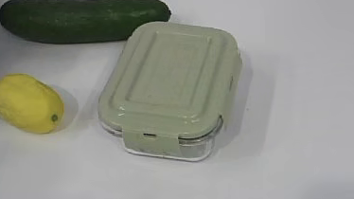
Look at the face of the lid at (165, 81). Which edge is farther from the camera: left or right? The left edge.
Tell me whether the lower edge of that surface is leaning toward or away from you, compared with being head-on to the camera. Toward me.
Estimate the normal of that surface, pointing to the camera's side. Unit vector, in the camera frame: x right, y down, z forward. x=-0.10, y=-0.72, z=-0.69
